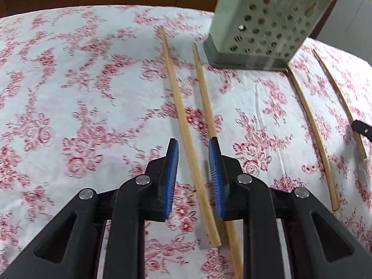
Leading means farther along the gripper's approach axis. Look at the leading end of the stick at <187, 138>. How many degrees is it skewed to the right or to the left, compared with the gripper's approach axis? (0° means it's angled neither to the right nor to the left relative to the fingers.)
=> 17 degrees left
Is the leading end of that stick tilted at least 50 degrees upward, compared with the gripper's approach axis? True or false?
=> False
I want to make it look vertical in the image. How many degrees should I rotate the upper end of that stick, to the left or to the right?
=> Turn it 14 degrees right
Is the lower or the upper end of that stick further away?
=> Upper
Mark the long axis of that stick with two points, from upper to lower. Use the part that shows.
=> <161, 26> and <216, 247>
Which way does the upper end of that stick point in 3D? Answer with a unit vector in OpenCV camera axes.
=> [-0.21, -0.89, 0.41]
